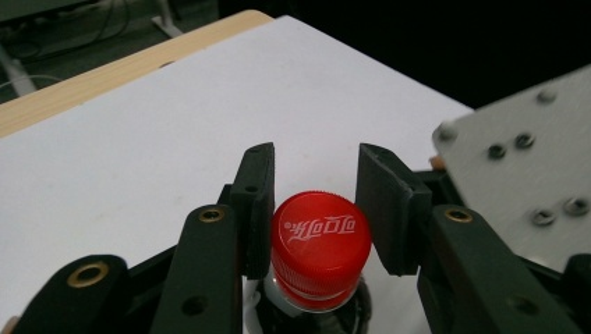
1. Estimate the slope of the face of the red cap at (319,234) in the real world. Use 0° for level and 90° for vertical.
7°
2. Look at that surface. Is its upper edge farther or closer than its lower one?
farther
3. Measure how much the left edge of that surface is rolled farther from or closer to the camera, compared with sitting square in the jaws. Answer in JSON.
{"direction": "closer", "degrees": 2}
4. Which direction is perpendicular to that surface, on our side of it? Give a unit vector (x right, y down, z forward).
x=0.03, y=-0.70, z=-0.71
